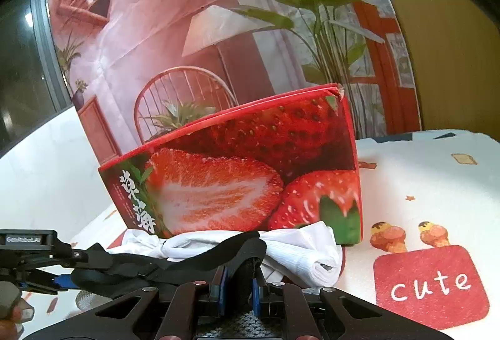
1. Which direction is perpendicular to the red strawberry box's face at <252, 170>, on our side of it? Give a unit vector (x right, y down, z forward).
(-0.35, 0.39, -0.85)
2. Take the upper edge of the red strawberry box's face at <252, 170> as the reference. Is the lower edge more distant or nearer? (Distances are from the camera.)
More distant
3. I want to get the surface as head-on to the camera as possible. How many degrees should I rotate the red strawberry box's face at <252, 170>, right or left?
Turn it right by 22°
